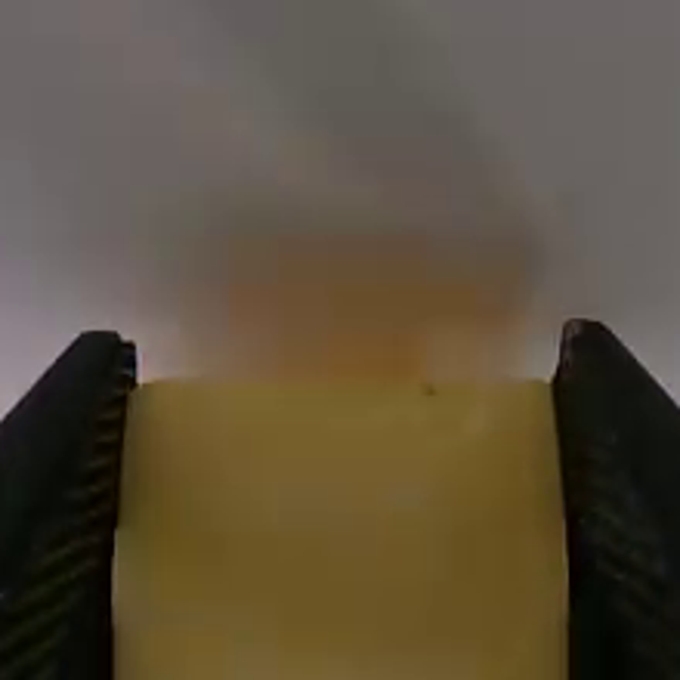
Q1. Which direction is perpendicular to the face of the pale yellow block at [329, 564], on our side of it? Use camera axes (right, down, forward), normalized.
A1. x=0.01, y=-0.14, z=-0.99

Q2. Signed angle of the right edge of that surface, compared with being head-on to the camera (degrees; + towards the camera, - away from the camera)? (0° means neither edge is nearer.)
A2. 0

